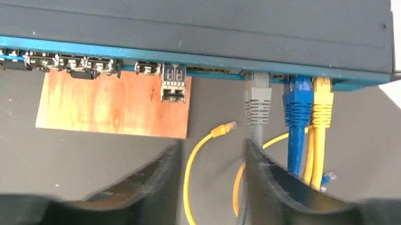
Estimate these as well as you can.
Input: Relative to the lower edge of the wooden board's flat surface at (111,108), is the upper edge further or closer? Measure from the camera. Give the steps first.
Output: Normal (right, down, forward): [0.06, -0.14, -0.99]
Result: Further.
